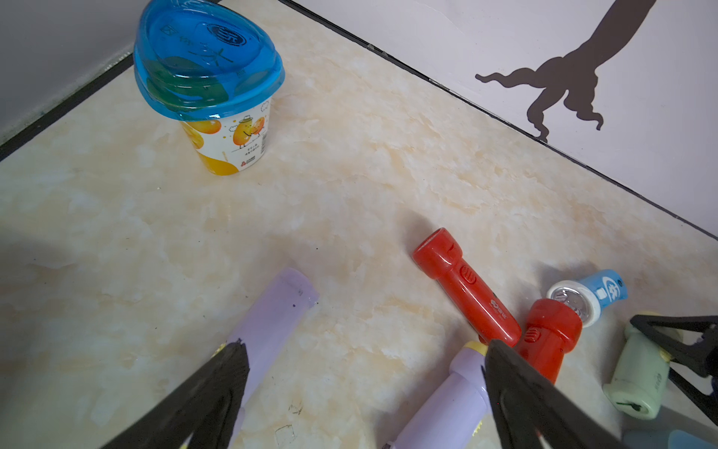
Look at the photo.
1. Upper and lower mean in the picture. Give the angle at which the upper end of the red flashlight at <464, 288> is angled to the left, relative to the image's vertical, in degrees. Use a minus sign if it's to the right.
39
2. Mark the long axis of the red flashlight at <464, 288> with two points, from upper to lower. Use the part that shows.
<425, 239> and <512, 347>
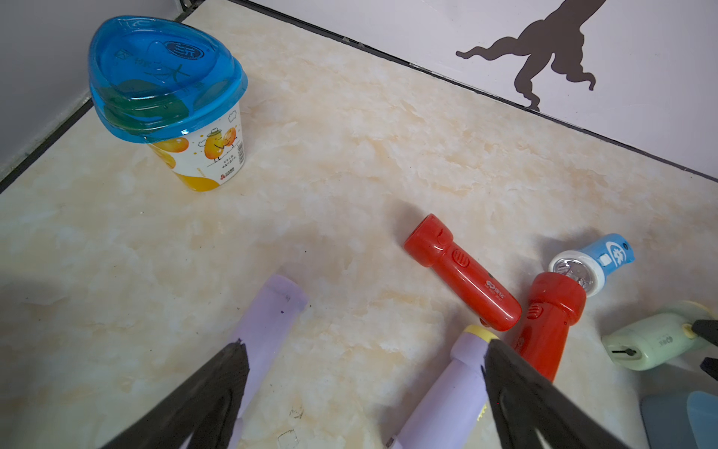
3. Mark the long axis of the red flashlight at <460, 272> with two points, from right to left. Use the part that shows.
<514, 325> and <415, 228>
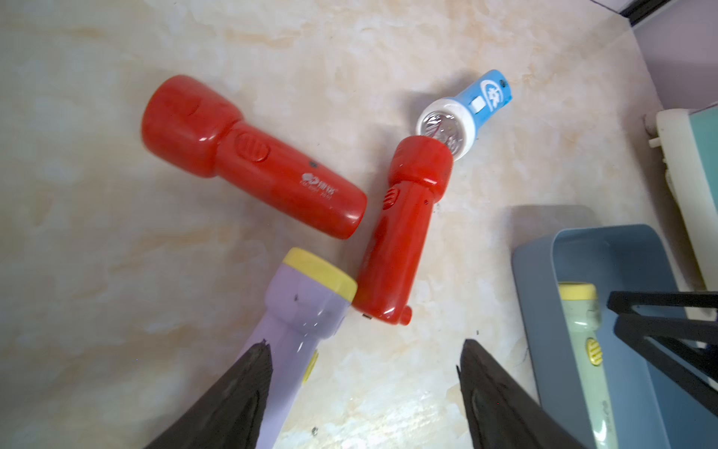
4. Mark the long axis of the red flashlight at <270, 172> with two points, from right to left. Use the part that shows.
<360, 221> and <148, 103>
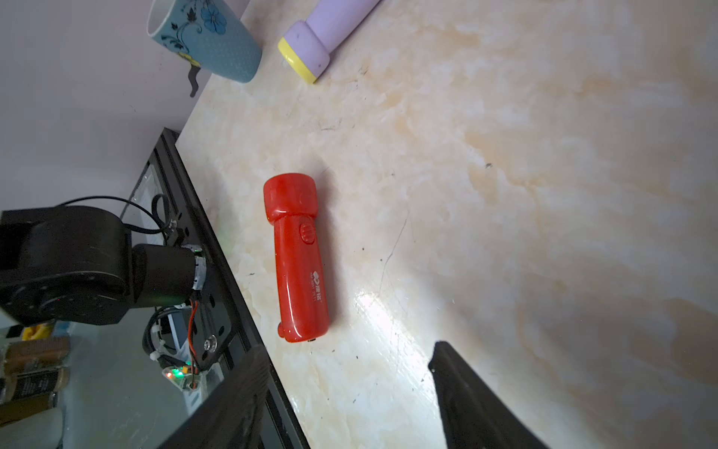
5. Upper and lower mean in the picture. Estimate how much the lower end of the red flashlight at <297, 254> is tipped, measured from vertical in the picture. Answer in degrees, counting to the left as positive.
-6
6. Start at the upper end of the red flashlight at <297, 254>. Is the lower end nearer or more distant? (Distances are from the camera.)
nearer
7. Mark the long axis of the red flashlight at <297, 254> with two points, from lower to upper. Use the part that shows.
<306, 340> and <289, 173>
